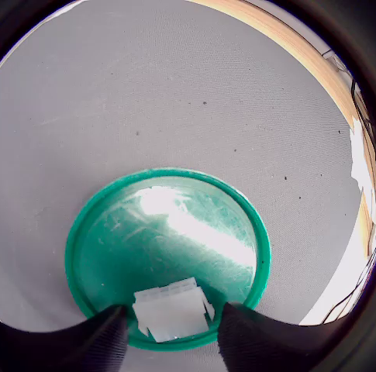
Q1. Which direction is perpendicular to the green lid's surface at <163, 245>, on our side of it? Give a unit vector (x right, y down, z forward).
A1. [0.10, -0.04, -0.99]

